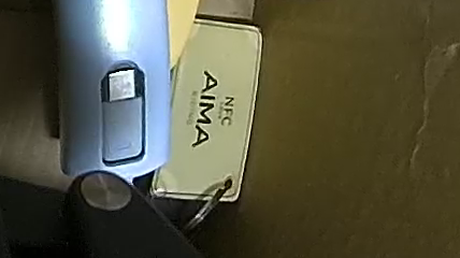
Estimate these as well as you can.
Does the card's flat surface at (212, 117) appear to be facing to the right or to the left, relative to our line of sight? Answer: right
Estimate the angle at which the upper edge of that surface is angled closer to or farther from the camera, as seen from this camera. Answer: 3 deg closer
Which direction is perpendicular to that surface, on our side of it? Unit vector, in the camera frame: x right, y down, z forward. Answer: (0.54, 0.06, -0.84)
